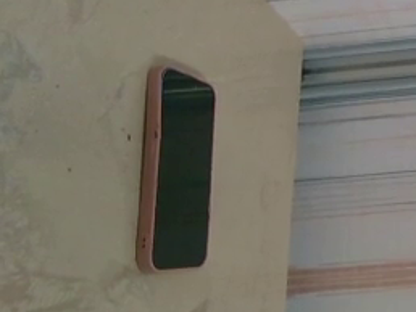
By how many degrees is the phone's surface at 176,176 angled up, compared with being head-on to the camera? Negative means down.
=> 5
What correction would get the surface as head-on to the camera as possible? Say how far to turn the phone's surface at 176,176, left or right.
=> turn it 56° left
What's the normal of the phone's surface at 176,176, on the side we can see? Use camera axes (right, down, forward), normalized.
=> [0.85, -0.06, -0.52]
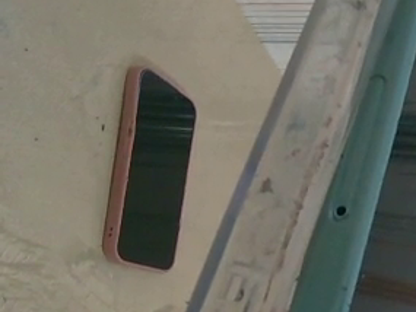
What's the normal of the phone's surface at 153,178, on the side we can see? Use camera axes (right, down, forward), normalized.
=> [0.85, 0.00, -0.53]
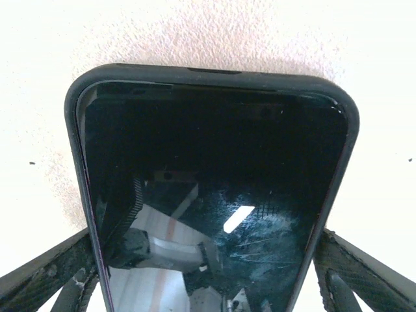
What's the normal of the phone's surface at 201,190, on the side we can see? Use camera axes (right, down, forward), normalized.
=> [-0.03, 0.42, -0.91]
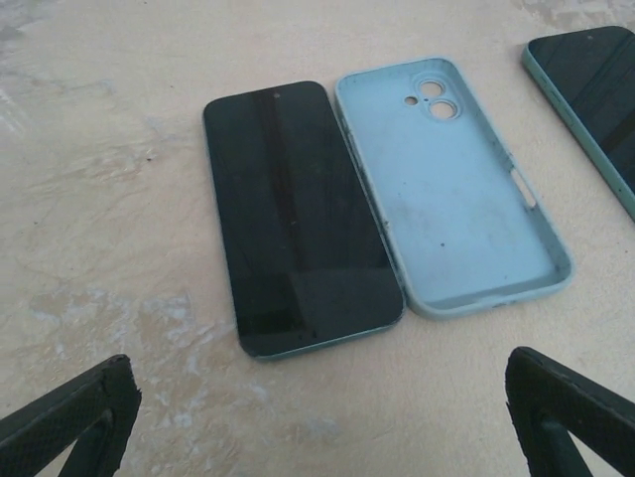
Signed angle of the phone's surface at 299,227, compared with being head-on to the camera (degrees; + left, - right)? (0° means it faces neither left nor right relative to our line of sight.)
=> 4
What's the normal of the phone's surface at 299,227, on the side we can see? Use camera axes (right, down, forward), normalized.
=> [-0.01, -0.46, -0.89]
